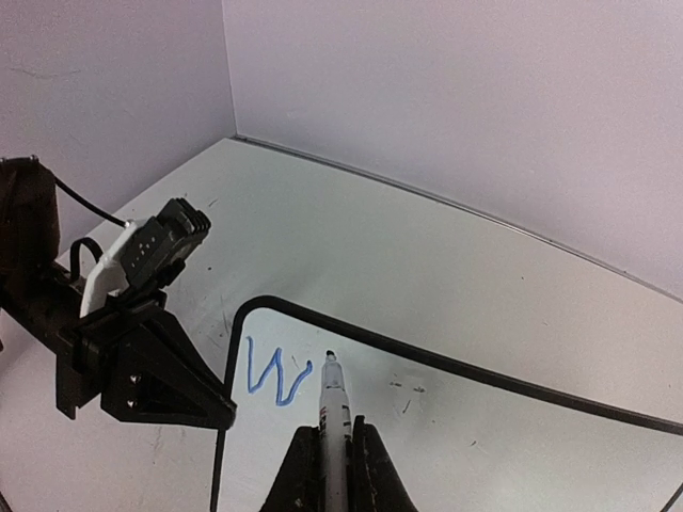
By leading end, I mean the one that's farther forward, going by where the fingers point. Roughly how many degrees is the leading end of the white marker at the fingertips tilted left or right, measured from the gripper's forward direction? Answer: 0 deg
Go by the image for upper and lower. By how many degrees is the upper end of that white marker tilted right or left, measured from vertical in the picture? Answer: left by 1 deg
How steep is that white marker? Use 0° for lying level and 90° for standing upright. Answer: 36 deg
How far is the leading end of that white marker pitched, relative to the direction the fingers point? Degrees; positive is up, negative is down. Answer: -18
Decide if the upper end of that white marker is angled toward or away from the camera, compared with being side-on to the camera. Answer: away
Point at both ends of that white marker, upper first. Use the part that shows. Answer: (333, 351) and (335, 511)
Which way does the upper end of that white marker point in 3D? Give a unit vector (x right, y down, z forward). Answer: [-0.03, -0.15, 0.99]
